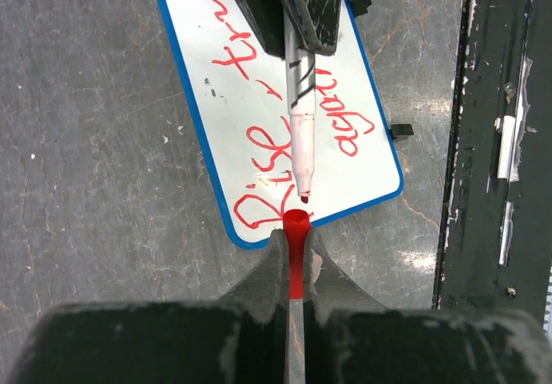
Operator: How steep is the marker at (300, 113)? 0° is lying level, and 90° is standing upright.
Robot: 14°
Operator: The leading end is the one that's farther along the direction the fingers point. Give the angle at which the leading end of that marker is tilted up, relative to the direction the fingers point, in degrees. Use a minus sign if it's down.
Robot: 55
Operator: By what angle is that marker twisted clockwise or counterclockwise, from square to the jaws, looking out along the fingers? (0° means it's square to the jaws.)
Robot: 2° counterclockwise
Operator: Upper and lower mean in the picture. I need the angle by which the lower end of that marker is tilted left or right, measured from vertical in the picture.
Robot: 2° right
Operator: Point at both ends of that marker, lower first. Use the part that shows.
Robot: (304, 202) and (296, 13)
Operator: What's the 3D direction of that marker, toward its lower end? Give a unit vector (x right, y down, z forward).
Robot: (0.06, 0.96, 0.26)
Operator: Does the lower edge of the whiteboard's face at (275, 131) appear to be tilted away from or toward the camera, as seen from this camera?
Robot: Toward
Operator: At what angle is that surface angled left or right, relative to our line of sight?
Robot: 29° right
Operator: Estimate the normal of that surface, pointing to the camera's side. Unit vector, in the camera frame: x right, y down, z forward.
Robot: (0.46, -0.17, -0.87)
